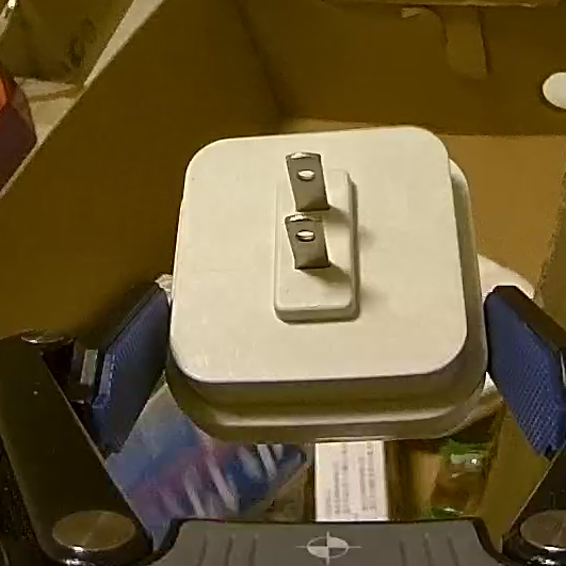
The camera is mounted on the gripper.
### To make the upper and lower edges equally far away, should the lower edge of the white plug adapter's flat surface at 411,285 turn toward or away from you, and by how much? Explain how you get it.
Normal (right, down, forward): [-0.16, -0.47, -0.87]
Result: Turn it 28 degrees away from me.

